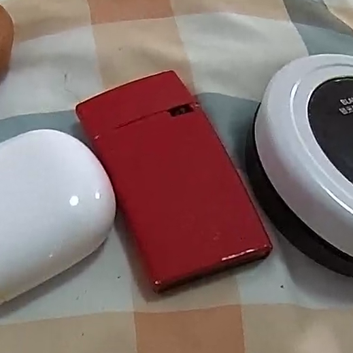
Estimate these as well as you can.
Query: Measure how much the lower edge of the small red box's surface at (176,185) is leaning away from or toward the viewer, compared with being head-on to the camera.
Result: 30 degrees toward the viewer
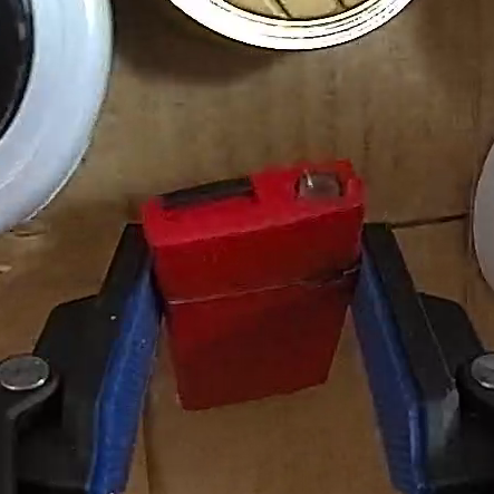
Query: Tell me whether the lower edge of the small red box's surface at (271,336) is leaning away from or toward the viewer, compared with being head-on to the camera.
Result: Away from the viewer
